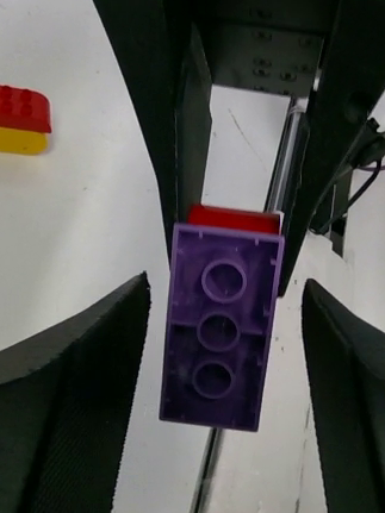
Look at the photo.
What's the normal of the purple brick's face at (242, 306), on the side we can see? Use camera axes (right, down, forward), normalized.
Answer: (-0.14, 0.25, -0.96)
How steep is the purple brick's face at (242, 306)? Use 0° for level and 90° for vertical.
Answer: 51°
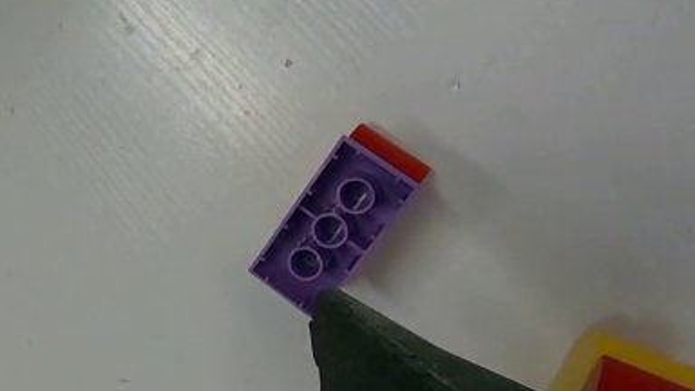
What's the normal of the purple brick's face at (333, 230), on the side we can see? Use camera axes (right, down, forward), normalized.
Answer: (-0.15, 0.19, -0.97)
